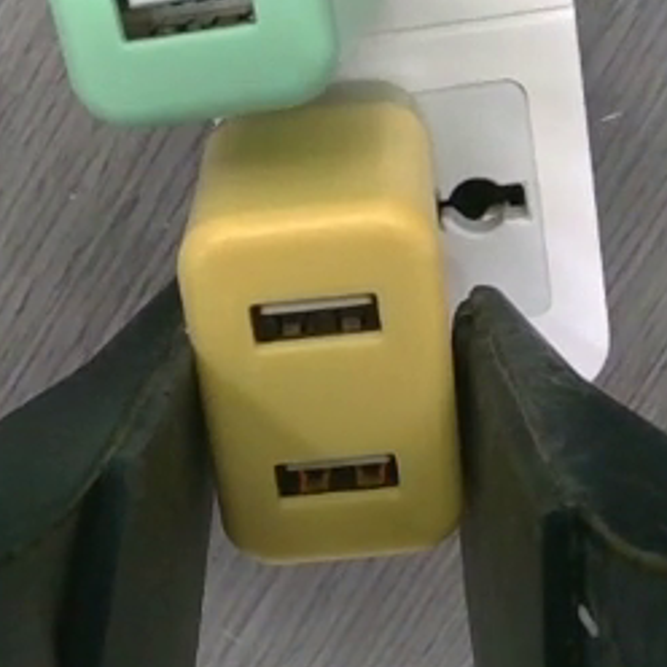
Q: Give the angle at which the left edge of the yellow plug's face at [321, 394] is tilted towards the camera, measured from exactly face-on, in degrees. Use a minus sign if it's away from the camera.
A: -2
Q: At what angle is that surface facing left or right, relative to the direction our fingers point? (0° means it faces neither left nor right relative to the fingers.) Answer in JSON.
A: {"direction": "none", "degrees": 0}
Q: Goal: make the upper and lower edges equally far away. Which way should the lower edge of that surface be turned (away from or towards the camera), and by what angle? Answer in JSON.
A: {"turn": "towards", "degrees": 28}
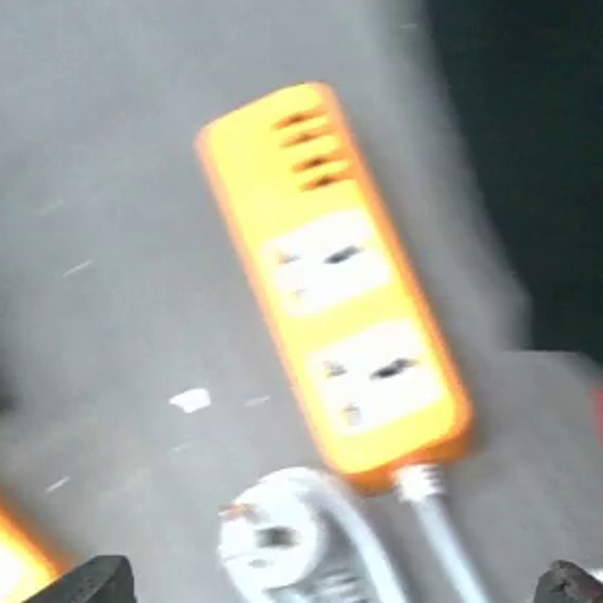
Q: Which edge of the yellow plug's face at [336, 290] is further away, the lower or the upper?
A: the upper edge
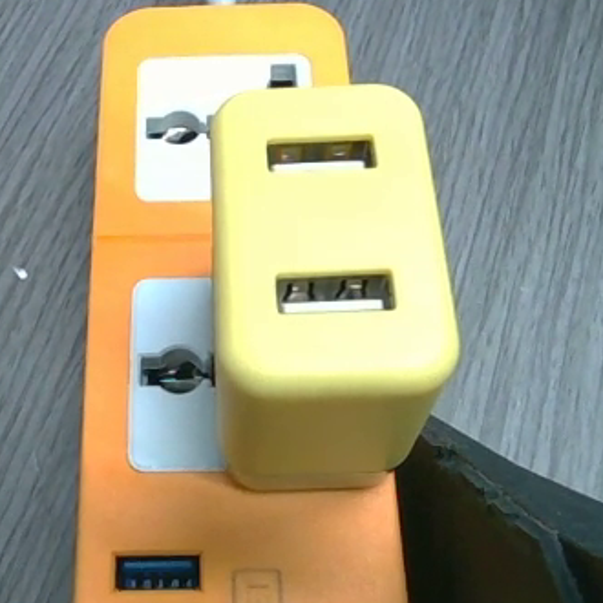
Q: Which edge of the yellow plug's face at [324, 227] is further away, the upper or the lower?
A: the upper edge
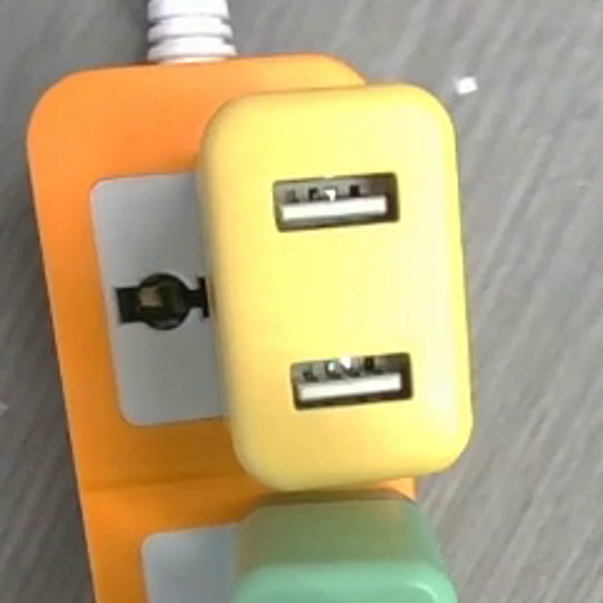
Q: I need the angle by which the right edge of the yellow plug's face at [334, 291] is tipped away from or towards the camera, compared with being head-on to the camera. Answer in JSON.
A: {"direction": "away", "degrees": 6}
